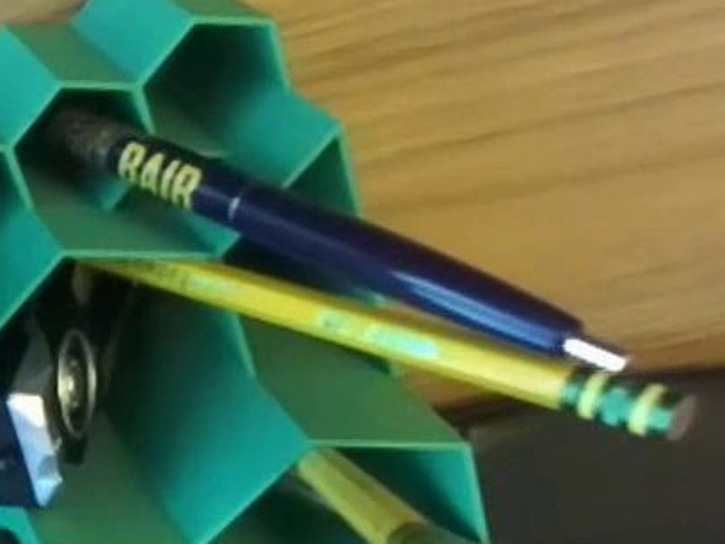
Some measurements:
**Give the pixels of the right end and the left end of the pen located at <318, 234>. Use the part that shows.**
<625, 365> and <51, 120>

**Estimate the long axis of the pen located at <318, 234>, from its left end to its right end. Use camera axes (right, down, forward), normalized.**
[0.87, 0.45, -0.21]

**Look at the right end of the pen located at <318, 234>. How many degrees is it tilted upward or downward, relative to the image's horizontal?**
23 deg downward.

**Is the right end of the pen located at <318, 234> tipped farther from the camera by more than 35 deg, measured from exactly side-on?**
Nope.

